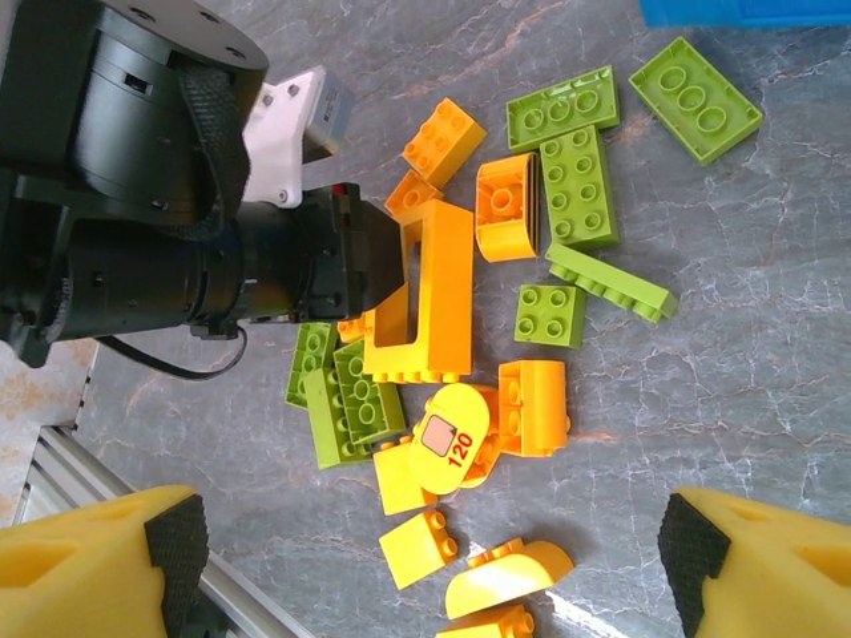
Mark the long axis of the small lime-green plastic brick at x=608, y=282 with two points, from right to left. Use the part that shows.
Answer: x=675, y=312 and x=546, y=255
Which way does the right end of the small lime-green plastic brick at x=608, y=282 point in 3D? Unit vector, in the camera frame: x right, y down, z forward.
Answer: [0.70, 0.43, -0.56]
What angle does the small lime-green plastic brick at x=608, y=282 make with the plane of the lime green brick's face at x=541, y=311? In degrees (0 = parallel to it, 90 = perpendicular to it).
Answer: 0°.
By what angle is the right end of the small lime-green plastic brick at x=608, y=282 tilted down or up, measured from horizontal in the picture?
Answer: 24° down.
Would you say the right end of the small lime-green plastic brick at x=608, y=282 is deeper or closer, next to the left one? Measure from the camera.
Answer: Closer.
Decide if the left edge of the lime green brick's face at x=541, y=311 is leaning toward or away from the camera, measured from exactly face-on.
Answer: Away.
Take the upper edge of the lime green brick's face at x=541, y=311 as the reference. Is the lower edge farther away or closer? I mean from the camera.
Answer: Closer.
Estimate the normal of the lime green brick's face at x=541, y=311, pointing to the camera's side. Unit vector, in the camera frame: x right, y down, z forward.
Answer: [-0.56, -0.16, -0.82]
